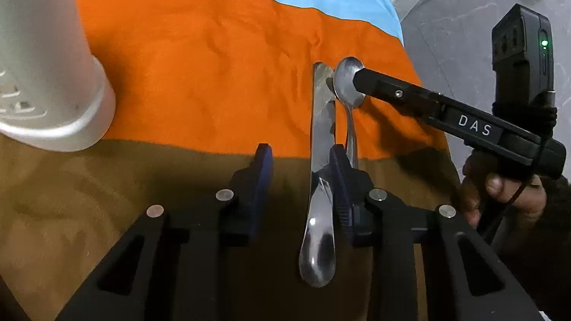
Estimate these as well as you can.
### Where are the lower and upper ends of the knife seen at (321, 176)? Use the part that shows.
(314, 287) and (324, 62)

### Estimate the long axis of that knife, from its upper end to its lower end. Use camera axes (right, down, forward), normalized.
(-0.12, 0.90, -0.42)

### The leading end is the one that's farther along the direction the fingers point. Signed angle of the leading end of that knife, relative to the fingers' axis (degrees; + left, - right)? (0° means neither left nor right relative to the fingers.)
-6

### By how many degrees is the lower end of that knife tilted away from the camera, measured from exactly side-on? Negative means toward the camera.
-28

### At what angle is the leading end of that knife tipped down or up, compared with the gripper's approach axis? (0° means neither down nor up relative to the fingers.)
up by 32°

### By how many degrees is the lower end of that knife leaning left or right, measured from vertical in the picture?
left by 3°

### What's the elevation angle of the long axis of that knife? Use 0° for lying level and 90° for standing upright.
7°

